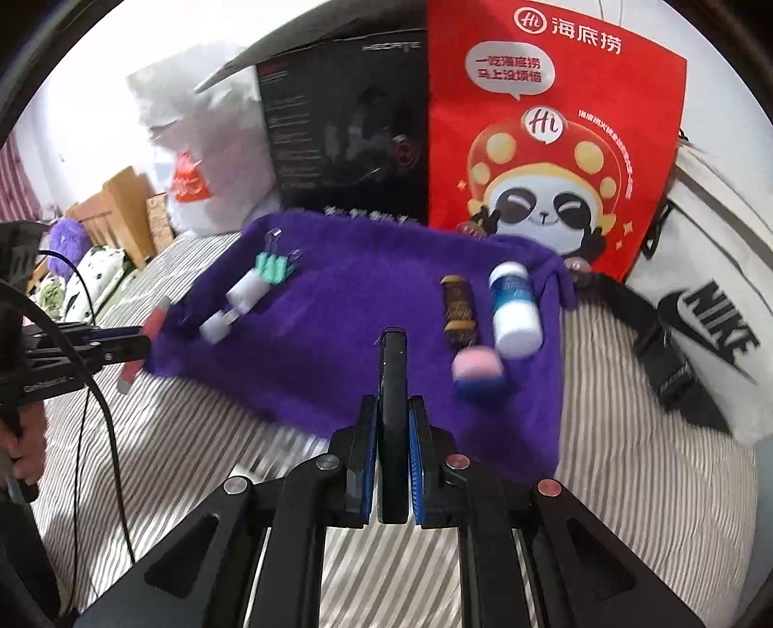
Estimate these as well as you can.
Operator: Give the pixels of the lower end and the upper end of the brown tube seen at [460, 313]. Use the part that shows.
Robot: [463, 352] and [455, 274]
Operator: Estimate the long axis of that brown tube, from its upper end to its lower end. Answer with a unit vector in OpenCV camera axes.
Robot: (-0.09, 0.73, -0.68)
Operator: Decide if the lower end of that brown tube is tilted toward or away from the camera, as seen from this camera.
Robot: toward
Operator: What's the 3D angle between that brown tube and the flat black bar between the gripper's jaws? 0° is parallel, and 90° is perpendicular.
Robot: 16 degrees
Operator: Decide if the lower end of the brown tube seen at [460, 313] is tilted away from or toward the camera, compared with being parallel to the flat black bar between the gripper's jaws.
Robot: toward
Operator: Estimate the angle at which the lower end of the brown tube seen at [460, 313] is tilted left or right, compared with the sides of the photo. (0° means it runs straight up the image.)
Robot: 6 degrees right
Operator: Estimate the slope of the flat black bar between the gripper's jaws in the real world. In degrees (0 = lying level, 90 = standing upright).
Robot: 15 degrees
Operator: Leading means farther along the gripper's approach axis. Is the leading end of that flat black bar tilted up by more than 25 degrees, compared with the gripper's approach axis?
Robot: yes
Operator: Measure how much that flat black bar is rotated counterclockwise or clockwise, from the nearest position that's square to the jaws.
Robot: 2 degrees counterclockwise
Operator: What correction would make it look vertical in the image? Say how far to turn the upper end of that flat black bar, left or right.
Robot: turn it 1 degree right
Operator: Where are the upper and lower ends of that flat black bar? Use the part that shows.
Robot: [391, 327] and [396, 524]
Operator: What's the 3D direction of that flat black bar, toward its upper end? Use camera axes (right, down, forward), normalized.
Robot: (-0.01, -0.88, 0.47)
